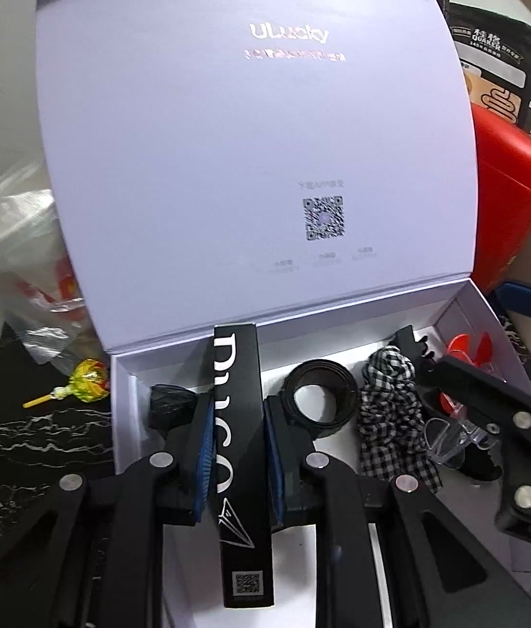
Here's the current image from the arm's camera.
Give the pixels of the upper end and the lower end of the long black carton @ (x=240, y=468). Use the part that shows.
(x=232, y=325) and (x=248, y=608)
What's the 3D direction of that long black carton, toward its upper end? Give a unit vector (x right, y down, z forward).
[-0.10, -0.86, 0.50]
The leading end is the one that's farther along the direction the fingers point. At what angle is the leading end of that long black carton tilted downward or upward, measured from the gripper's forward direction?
Upward by 47°
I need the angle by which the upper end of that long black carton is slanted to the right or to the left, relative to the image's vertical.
To the left by 3°
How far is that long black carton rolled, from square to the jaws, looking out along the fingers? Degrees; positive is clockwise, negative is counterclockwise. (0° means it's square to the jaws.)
-4
